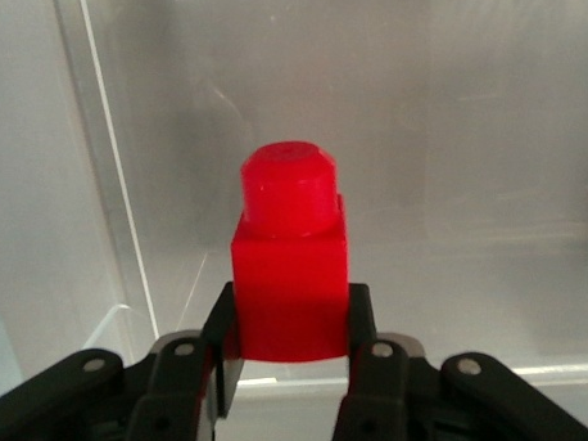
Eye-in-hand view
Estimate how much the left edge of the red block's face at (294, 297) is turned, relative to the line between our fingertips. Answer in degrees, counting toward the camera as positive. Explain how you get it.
Normal (right, down, forward): (-0.08, 0.33, -0.94)
Line between the fingertips: (1.00, -0.01, -0.07)
Result: -1
